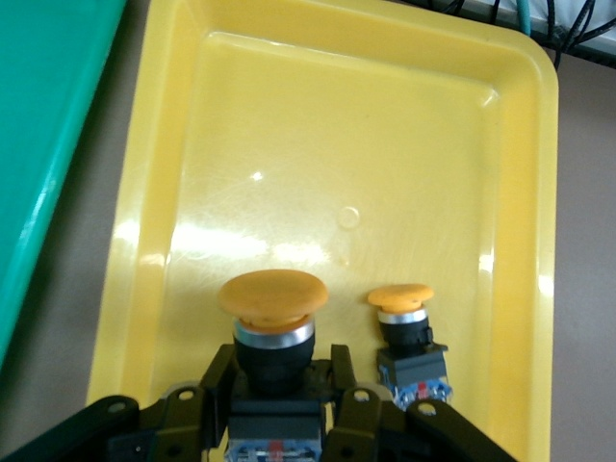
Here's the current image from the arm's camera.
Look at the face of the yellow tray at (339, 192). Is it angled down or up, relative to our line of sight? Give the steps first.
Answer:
Normal (right, down, forward): (0.19, -0.11, -0.98)
Result: Up.
